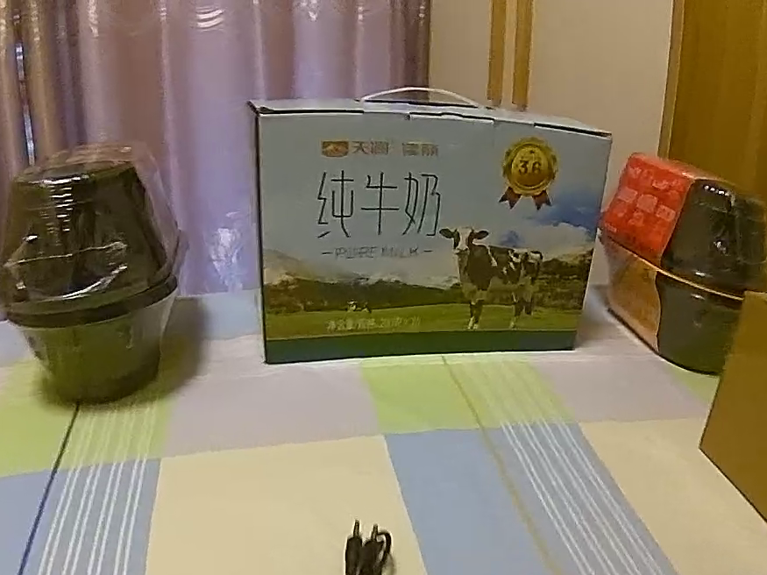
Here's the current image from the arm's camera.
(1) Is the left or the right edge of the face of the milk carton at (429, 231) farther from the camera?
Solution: The right edge.
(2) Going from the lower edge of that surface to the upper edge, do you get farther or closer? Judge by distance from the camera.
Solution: Closer.
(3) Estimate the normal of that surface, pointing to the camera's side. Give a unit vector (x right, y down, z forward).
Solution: x=0.25, y=0.34, z=-0.90
